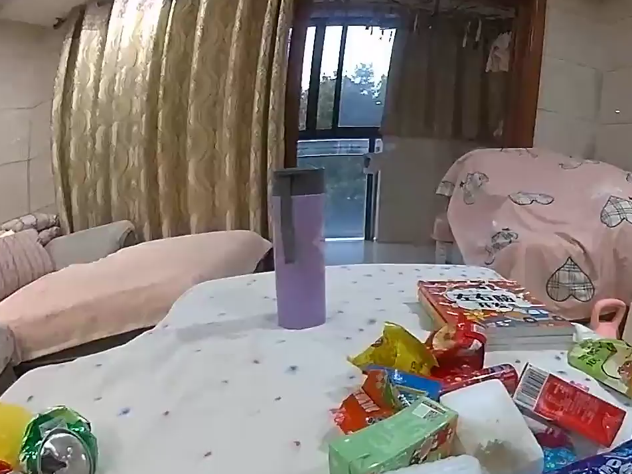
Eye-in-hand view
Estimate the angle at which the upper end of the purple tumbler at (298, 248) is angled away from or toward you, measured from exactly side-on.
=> Toward by 12°.
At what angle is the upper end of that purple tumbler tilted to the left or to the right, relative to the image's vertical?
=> Left by 2°.
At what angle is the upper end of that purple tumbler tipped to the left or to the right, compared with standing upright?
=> Left by 1°.
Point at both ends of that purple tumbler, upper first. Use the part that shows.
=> (297, 167) and (303, 328)
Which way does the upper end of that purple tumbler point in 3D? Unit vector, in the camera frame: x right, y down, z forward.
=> (-0.04, -0.98, -0.19)
